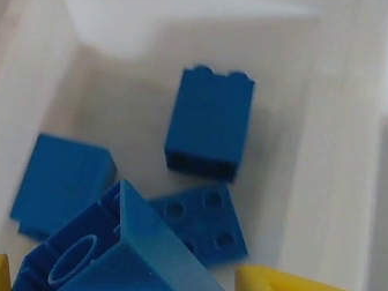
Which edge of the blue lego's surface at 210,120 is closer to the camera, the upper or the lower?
the lower edge
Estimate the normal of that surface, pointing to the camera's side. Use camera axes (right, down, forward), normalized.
[0.00, -0.33, -0.94]
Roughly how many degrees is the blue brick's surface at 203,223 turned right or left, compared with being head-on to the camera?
10 degrees right
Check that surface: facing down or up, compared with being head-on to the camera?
up
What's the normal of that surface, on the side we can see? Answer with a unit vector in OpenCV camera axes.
[0.15, -0.34, -0.93]
